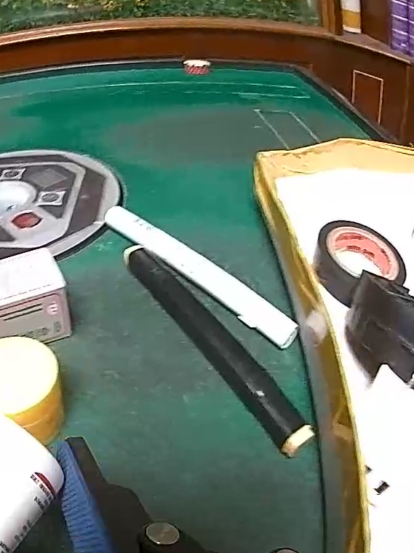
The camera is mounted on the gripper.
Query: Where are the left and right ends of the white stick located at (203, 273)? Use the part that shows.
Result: (107, 211) and (293, 341)
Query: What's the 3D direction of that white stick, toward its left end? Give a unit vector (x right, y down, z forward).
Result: [-0.74, -0.49, 0.46]
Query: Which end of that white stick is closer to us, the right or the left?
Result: Right
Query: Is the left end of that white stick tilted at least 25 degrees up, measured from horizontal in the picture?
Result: Yes
